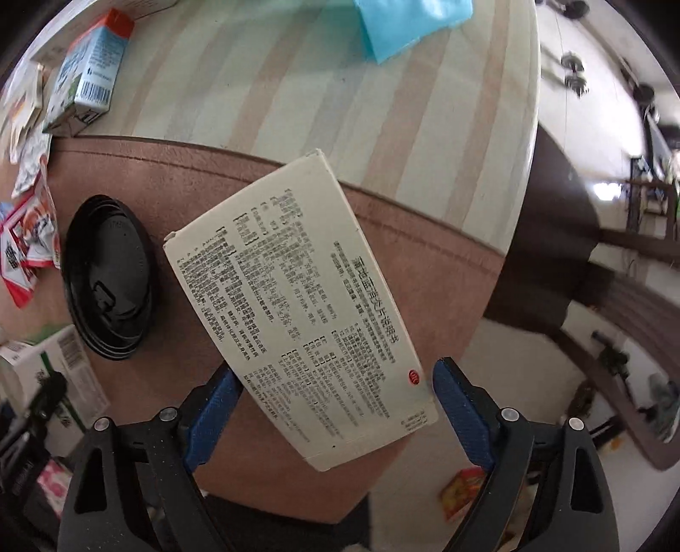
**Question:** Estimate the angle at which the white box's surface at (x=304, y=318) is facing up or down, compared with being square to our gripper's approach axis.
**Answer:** 0°

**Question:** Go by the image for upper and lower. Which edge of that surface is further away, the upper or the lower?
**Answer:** The lower edge

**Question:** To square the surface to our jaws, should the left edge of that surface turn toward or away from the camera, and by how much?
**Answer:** Turn it 6° away from the camera

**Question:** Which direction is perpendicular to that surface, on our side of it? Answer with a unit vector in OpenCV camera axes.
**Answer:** [0.12, 0.21, -0.97]

